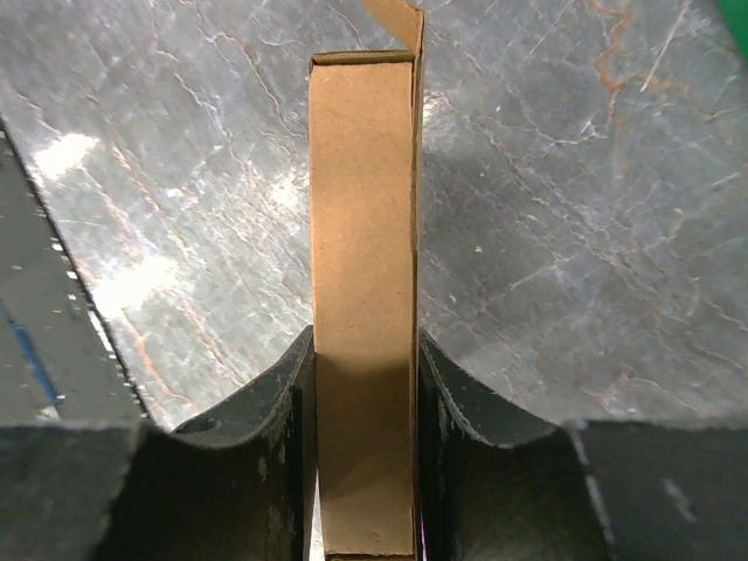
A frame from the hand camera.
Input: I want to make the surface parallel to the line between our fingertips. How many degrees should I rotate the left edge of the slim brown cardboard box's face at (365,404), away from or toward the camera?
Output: turn it toward the camera by 6 degrees
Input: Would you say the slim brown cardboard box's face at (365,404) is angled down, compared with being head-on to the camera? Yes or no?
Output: yes
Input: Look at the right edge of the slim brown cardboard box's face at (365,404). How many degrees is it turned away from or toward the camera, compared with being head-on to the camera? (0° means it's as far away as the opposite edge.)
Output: toward by 7 degrees
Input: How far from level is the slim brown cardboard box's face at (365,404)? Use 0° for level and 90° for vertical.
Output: 10 degrees
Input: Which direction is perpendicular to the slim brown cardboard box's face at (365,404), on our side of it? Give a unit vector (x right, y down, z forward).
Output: x=-0.09, y=0.09, z=-0.99
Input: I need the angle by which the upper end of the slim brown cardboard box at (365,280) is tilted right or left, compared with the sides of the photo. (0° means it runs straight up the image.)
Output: 0 degrees
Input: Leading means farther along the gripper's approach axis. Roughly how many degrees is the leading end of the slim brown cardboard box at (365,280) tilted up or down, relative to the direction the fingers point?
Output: up by 47 degrees
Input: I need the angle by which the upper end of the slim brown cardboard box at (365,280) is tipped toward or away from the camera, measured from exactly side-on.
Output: toward by 10 degrees
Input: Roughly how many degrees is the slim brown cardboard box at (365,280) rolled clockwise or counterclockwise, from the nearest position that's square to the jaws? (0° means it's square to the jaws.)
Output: clockwise by 1 degree
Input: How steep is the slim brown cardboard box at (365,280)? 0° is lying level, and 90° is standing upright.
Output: 2 degrees
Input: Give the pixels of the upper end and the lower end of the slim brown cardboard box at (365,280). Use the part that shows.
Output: (366,0) and (364,560)
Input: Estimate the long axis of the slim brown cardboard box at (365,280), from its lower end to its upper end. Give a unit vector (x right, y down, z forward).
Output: x=0.00, y=-0.99, z=-0.13
